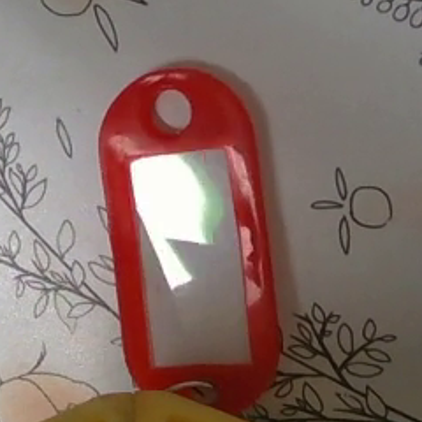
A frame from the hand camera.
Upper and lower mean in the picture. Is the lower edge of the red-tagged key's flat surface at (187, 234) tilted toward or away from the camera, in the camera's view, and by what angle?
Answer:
12 deg away from the camera
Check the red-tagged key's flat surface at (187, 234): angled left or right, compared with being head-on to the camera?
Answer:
left
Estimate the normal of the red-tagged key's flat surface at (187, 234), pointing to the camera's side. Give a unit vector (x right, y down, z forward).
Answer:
(-0.12, 0.17, -0.98)
